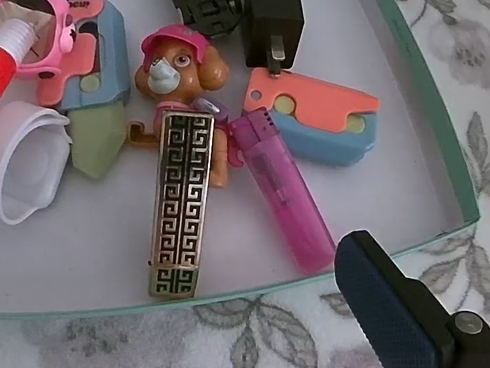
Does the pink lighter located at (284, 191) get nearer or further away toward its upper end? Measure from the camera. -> Nearer
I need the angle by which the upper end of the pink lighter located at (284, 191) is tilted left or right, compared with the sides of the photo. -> 28 degrees left
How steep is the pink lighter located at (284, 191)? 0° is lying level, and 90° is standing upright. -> 18 degrees
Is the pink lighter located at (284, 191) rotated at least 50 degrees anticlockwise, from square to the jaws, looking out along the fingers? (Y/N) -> N
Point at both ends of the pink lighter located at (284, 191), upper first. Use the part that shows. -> (242, 113) and (324, 269)
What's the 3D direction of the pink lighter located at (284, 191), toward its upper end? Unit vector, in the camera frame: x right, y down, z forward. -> x=-0.47, y=-0.87, z=-0.12
